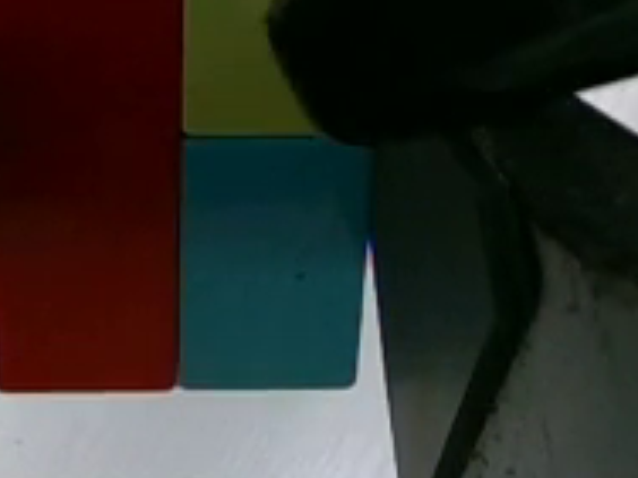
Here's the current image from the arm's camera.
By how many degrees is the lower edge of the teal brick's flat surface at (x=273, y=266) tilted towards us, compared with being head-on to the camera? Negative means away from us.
-36
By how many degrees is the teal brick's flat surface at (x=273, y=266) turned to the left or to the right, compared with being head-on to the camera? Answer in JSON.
{"direction": "right", "degrees": 8}
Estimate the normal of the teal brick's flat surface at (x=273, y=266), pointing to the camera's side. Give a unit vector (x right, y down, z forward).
x=0.14, y=0.57, z=-0.81
